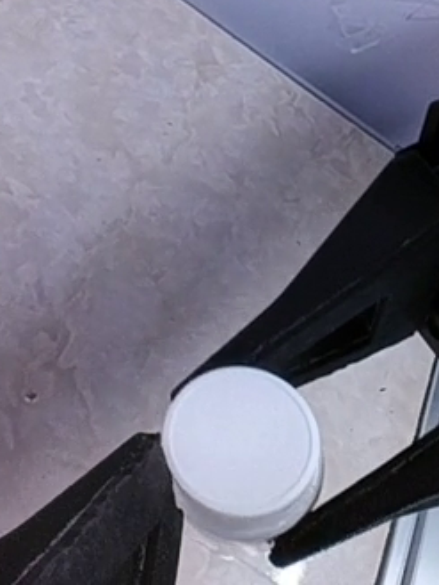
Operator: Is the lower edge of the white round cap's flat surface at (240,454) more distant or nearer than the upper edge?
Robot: Nearer
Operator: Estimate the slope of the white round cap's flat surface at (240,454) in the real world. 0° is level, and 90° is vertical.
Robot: 25°
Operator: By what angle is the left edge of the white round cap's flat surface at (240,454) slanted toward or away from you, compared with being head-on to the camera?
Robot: Away by 3°
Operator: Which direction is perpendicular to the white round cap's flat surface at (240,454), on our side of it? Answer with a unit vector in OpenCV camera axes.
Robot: (-0.05, -0.46, -0.89)
